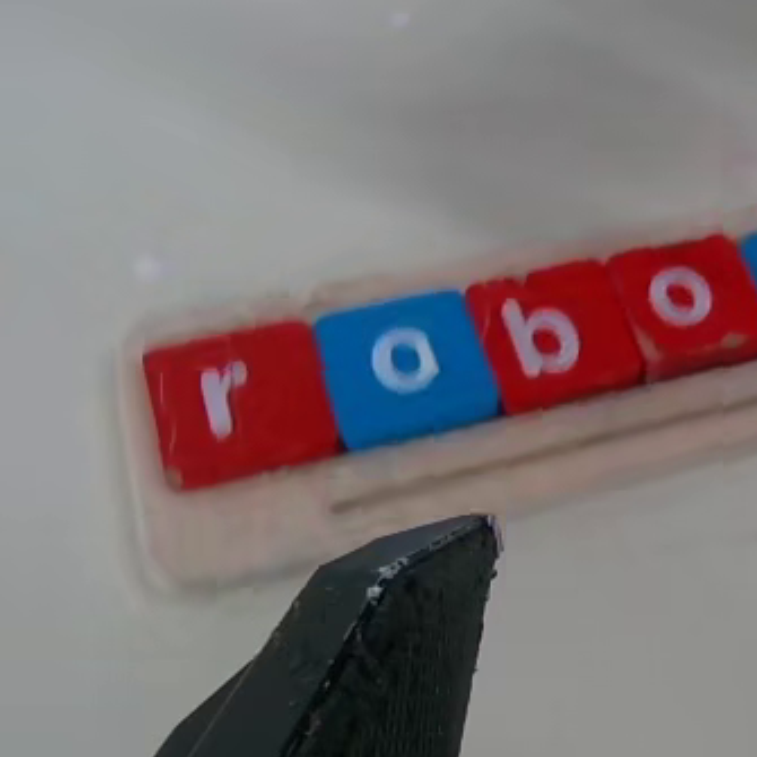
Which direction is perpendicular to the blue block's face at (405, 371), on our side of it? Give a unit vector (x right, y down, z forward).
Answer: (-0.12, -0.46, -0.88)
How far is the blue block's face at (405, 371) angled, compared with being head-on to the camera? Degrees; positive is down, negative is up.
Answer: -28
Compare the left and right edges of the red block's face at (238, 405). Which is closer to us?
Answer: the right edge
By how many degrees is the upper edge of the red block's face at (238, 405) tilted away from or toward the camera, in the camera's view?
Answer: away from the camera by 28°
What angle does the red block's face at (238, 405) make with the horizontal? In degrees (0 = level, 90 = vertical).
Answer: 4°
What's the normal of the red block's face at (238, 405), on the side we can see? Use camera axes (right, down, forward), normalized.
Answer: (-0.17, -0.48, -0.86)
